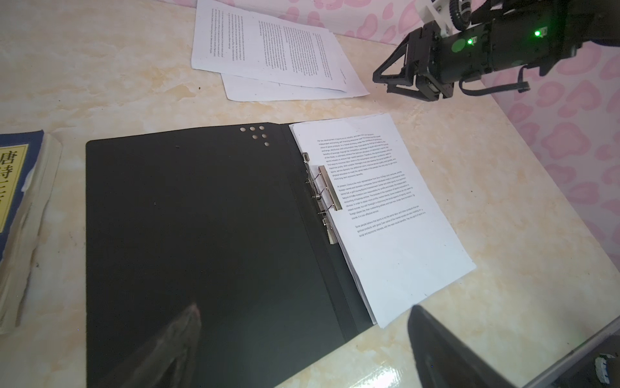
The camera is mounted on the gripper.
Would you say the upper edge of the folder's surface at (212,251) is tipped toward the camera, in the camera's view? no
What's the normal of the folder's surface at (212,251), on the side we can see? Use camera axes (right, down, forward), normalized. (0.30, -0.44, -0.85)
